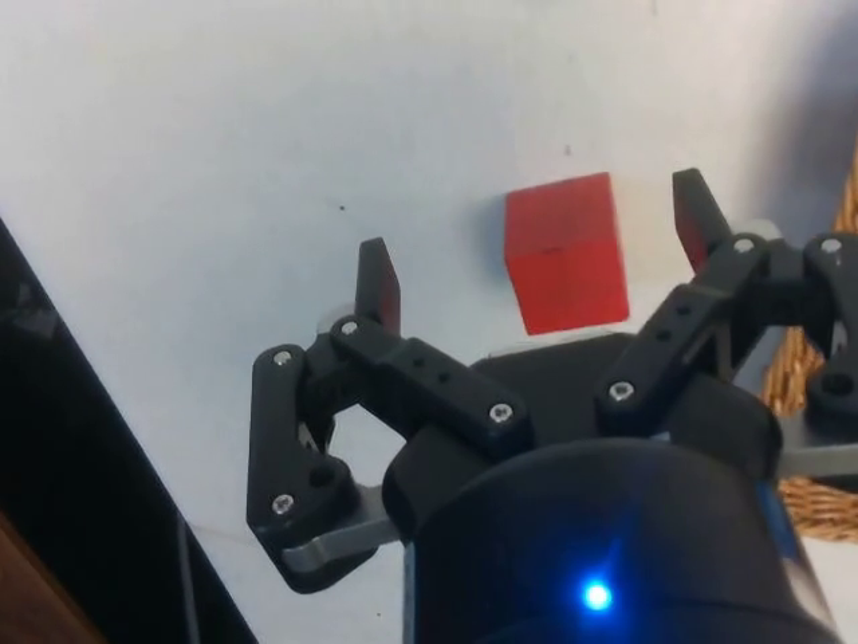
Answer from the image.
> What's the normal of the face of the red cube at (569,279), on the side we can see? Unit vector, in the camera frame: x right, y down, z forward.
x=-0.10, y=0.67, z=-0.73
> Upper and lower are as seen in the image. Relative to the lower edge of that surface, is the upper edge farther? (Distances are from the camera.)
Nope
